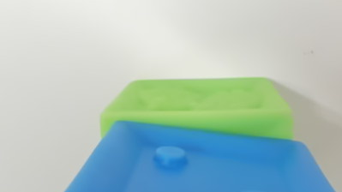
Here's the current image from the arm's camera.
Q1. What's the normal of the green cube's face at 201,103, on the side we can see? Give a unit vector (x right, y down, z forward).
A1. [-0.04, -0.97, -0.24]

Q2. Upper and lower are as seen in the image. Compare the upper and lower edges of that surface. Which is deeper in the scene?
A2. upper

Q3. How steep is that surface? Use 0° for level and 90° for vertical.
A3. 88 deg

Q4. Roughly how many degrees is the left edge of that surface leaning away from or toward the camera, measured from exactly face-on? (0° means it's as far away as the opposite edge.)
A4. 5 deg away

